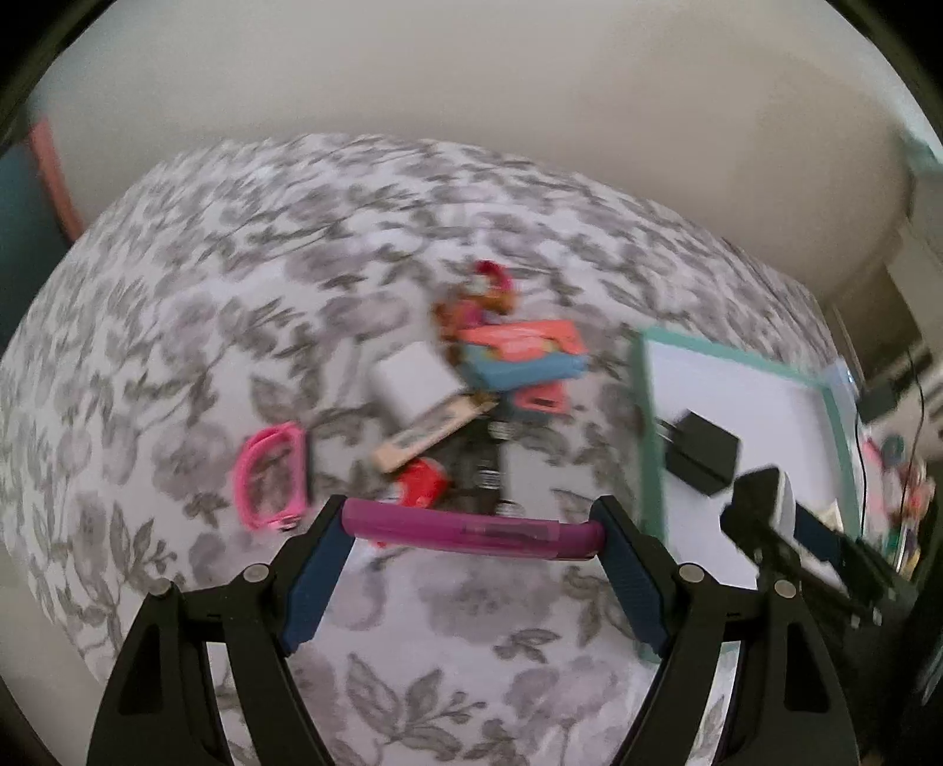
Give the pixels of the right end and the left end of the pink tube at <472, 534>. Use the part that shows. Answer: <604, 542> and <341, 515>
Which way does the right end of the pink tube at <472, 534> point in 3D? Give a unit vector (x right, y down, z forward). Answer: x=0.99, y=0.10, z=-0.03
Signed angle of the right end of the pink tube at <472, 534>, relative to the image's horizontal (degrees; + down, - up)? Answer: 6
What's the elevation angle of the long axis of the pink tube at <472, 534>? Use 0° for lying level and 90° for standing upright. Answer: 5°
